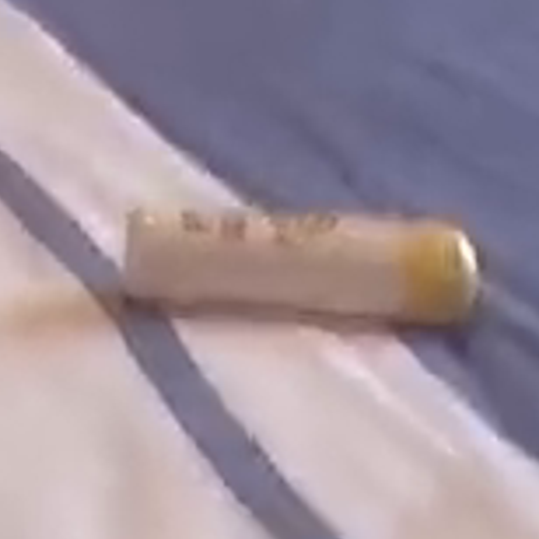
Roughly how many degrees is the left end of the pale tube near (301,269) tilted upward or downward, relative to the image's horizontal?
5° up

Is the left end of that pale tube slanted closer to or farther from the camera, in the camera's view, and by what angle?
1° closer

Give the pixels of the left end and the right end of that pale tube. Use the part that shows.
(119,257) and (482,287)

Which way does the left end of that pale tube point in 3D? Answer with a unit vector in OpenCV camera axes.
(-1.00, -0.09, 0.00)

